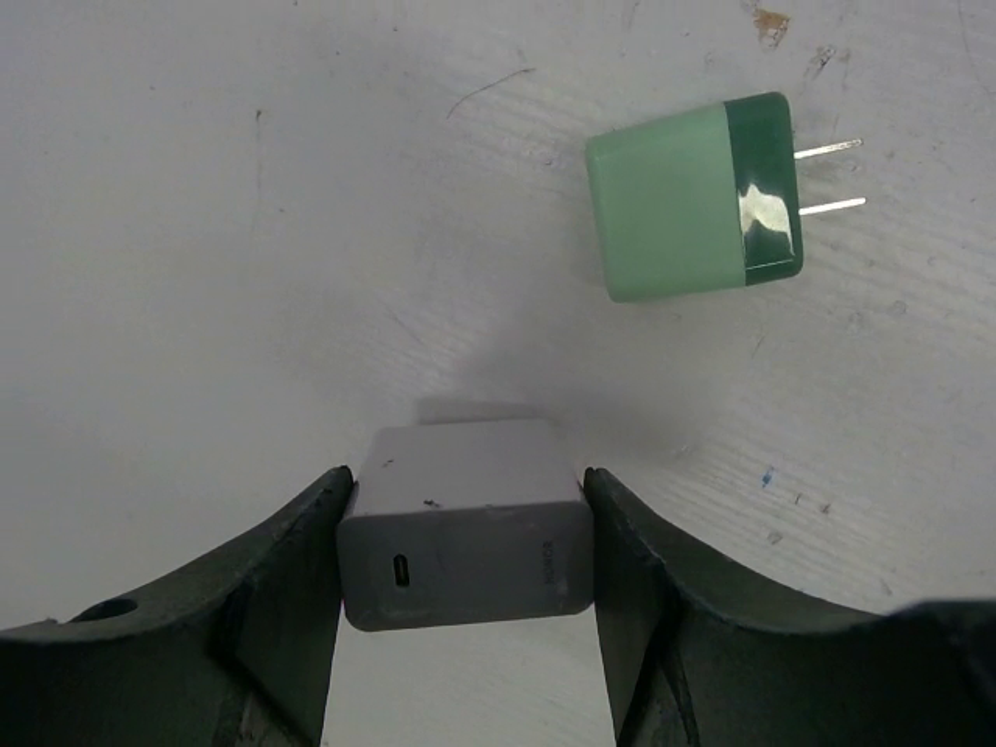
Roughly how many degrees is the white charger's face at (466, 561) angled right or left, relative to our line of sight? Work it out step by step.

Normal (right, down, forward): [0.05, 0.22, -0.97]
Result: 0 degrees

